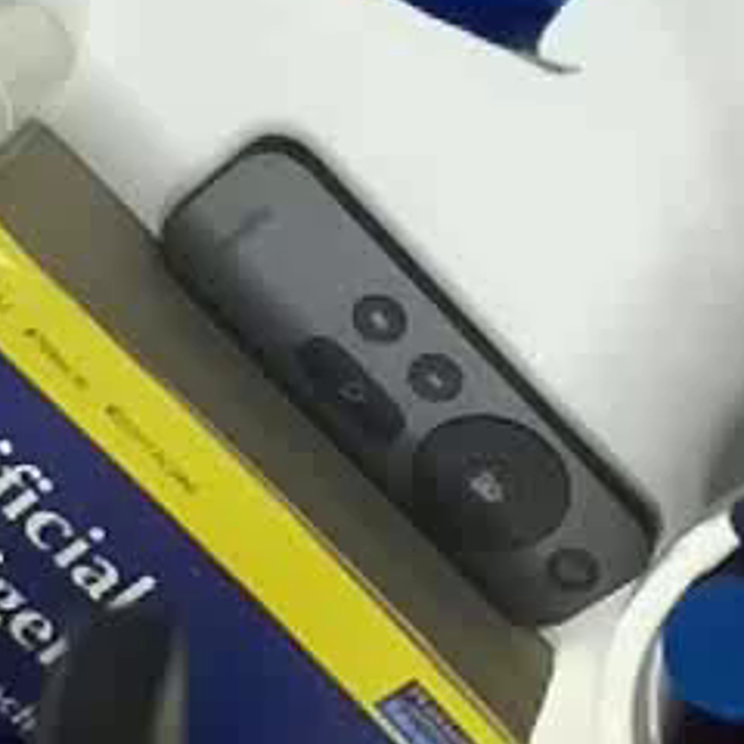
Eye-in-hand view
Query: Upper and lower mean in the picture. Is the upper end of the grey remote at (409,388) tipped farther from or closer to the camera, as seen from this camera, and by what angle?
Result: 16° closer to the camera
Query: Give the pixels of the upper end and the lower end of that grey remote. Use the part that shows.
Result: (209,176) and (610,600)
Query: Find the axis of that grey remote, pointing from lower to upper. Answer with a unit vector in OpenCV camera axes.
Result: (-0.67, -0.70, -0.25)
